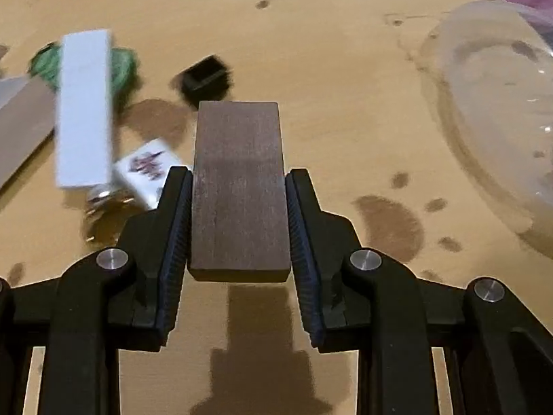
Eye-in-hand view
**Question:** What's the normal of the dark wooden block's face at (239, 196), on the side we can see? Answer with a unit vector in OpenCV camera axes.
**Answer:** x=0.09, y=-0.43, z=-0.90

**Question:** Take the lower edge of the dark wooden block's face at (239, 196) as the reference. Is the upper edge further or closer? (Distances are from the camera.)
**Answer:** Further

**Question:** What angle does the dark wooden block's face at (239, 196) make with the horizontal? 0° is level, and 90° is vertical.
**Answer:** 4°

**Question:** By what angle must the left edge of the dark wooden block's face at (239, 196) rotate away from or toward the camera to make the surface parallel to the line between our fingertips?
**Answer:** 0°

